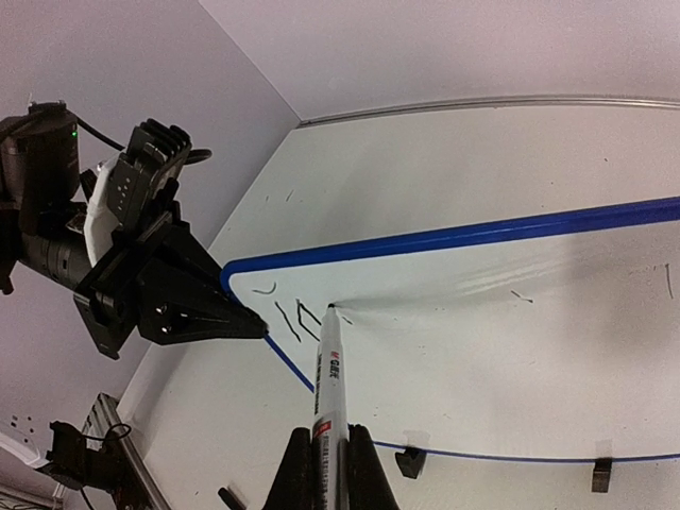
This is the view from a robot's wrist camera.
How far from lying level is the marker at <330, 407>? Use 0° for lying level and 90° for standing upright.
25°
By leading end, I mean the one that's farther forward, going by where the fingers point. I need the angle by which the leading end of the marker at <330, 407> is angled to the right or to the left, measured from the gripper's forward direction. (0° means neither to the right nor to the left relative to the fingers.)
0°
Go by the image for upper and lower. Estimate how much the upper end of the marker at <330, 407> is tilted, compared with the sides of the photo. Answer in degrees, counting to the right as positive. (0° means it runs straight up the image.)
-1
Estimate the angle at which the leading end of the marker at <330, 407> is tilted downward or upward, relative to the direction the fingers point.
Down by 7°
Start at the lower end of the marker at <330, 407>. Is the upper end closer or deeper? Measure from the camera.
Deeper
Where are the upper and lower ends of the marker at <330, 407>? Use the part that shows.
<329, 305> and <331, 509>
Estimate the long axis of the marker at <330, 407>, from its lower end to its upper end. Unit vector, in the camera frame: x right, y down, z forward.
[-0.03, -0.34, 0.94]
